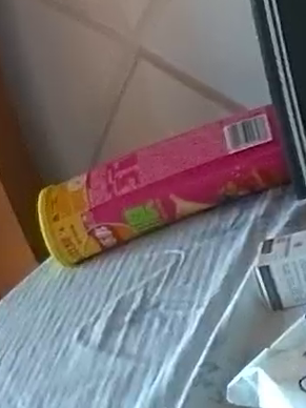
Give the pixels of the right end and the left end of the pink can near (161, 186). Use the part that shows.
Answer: (282, 140) and (44, 242)
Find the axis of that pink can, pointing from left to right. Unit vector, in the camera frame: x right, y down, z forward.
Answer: x=0.92, y=-0.35, z=-0.19
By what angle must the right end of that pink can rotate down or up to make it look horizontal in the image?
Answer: turn it down by 23 degrees
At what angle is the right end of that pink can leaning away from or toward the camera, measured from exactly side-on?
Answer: toward the camera by 10 degrees
